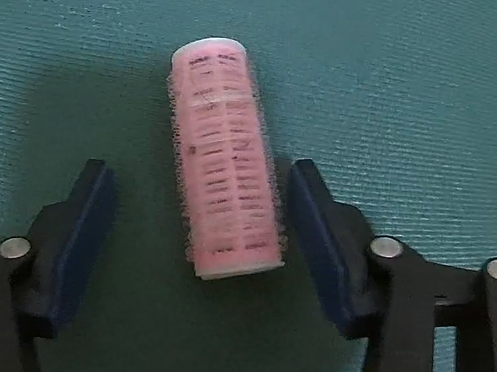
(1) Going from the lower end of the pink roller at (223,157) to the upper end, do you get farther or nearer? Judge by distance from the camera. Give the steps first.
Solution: Ends: upper (206,38); lower (239,276)
Axis, lower to upper (right, down, forward): (-0.15, -0.97, 0.16)
Result: farther
